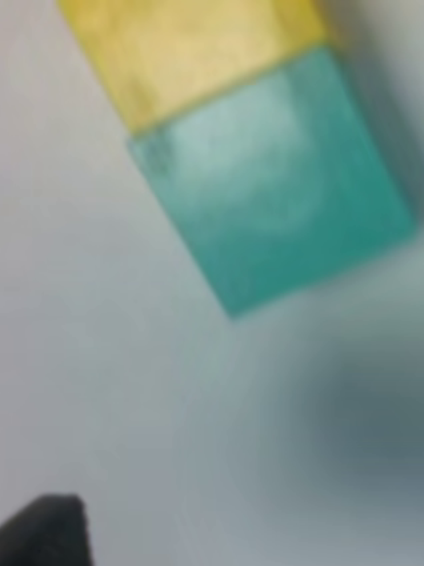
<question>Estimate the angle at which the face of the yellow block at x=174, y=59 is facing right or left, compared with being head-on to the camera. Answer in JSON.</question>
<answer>{"direction": "left", "degrees": 15}</answer>
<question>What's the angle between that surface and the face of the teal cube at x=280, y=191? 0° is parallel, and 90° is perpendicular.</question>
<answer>3 deg</answer>
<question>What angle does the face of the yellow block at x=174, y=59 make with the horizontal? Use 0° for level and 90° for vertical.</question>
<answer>0 deg</answer>
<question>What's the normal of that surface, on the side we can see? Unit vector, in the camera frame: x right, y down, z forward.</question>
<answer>x=-0.22, y=0.22, z=-0.95</answer>
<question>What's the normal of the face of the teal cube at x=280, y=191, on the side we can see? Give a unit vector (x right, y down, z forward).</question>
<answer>x=-0.17, y=0.20, z=-0.96</answer>
